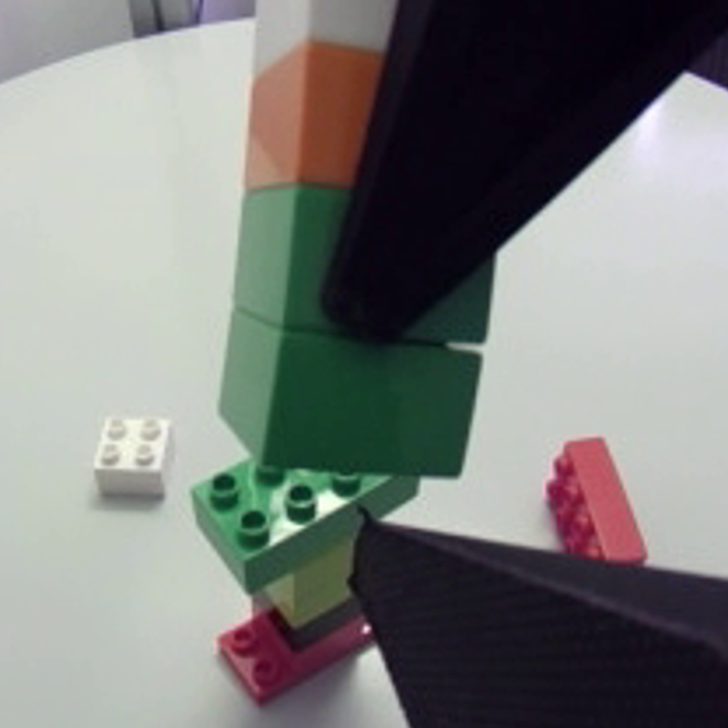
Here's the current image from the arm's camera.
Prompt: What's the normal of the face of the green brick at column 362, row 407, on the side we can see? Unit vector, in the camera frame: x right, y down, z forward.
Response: [0.35, 0.18, -0.92]

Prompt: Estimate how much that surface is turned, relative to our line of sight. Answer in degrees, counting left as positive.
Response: -21

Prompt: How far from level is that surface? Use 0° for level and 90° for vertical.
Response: 59°.

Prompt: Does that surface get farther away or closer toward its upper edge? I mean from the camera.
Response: Closer.

